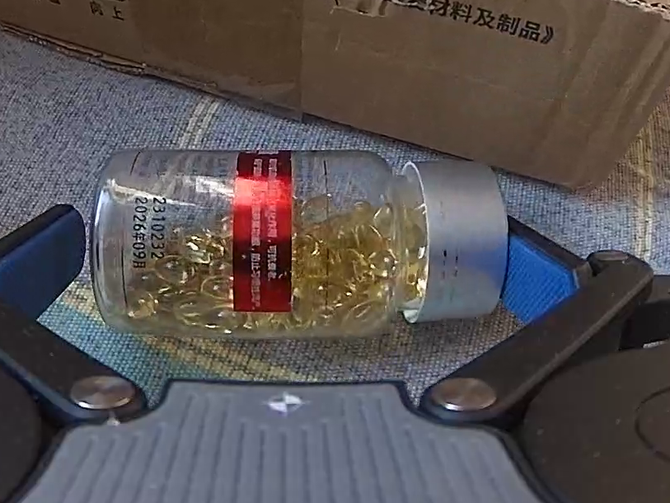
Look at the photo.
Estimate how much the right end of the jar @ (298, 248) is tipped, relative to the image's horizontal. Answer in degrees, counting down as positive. 1
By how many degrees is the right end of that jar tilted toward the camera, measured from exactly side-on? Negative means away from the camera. -5
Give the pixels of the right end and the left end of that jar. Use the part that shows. (507, 243) and (90, 239)
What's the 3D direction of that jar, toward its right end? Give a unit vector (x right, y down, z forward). x=0.99, y=0.00, z=0.13
